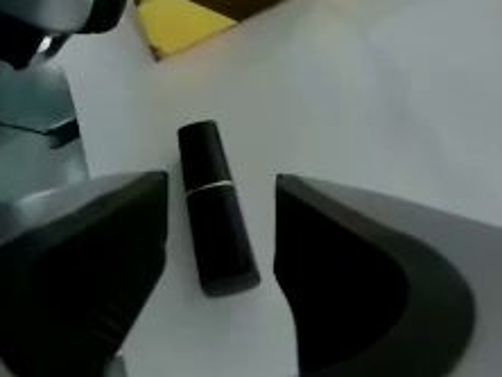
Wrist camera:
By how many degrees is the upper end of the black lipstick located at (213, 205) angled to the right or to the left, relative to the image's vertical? 12 deg left
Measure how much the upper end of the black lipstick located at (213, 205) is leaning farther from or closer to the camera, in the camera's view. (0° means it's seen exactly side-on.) 29 deg farther
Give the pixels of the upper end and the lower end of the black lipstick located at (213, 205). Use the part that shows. (196, 122) and (233, 293)
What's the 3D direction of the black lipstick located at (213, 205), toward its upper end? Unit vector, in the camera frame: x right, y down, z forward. (-0.26, -0.84, 0.48)
